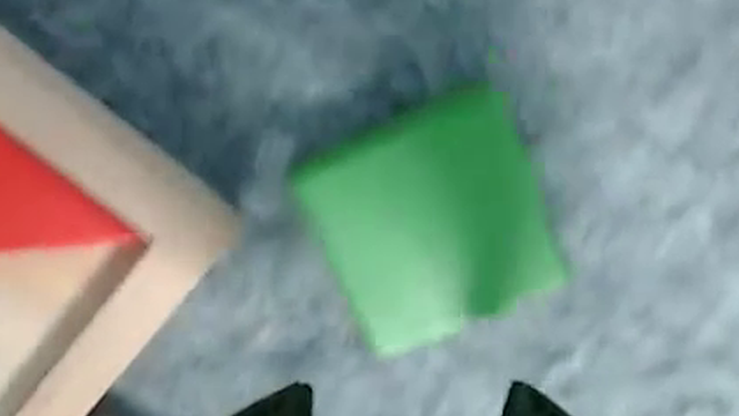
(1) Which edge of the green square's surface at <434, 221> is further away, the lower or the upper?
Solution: the lower edge
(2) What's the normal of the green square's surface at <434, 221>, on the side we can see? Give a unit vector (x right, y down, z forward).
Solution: x=0.02, y=0.29, z=-0.96
